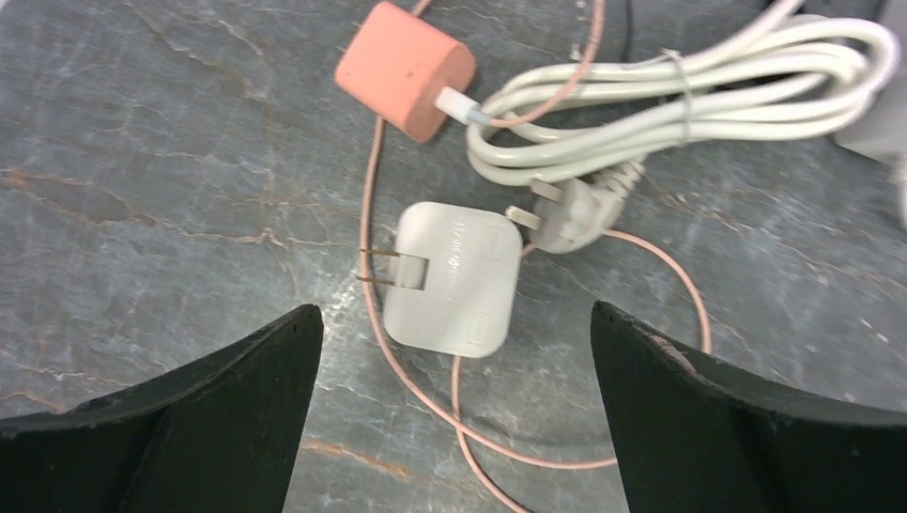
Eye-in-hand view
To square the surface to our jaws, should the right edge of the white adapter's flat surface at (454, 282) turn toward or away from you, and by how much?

turn it away from me by 7°

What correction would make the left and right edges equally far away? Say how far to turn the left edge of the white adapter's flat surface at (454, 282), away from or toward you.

turn it toward me by 8°

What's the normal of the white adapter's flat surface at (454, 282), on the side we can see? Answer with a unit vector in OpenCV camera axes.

x=-0.13, y=-0.01, z=-0.99

